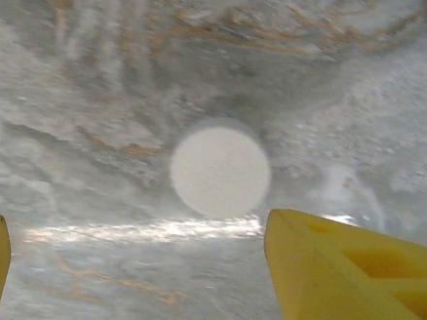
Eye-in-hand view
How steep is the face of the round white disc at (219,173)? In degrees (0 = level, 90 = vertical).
4°

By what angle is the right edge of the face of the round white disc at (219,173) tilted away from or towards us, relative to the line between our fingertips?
14° towards

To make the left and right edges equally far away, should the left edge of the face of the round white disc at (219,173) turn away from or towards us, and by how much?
Turn it 2° towards us

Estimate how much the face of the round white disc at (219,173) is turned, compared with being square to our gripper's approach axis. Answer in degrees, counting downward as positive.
-19

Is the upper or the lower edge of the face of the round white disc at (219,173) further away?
Lower

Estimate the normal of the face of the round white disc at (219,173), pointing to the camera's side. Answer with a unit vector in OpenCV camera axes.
(-0.04, 0.30, -0.95)

